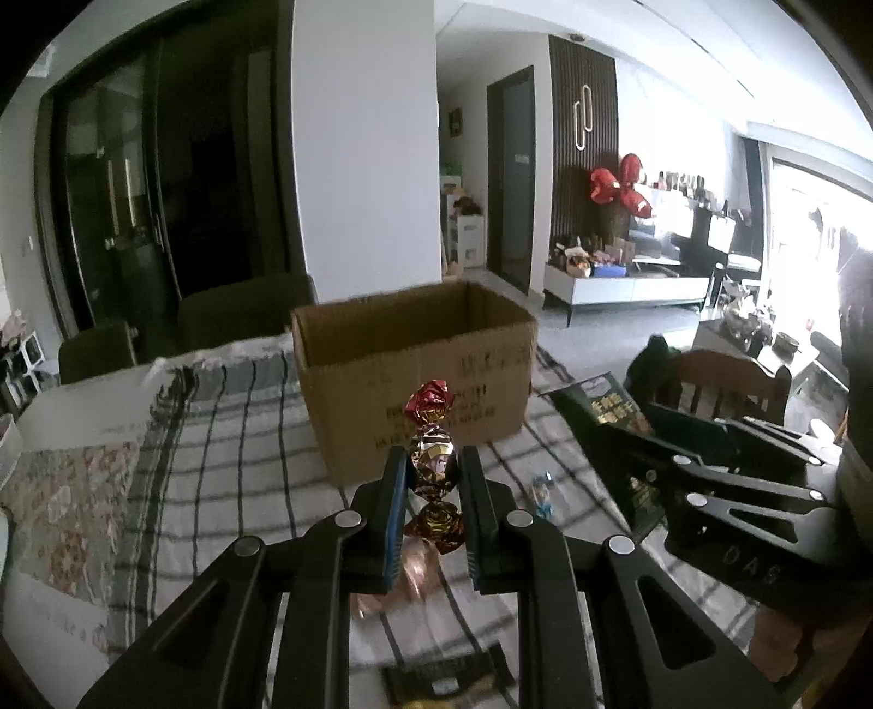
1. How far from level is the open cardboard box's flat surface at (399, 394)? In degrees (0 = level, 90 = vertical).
88°
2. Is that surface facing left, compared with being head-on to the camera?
no
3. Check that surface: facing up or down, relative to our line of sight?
down
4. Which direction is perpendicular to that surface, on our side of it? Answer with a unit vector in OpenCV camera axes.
[0.39, 0.48, -0.79]
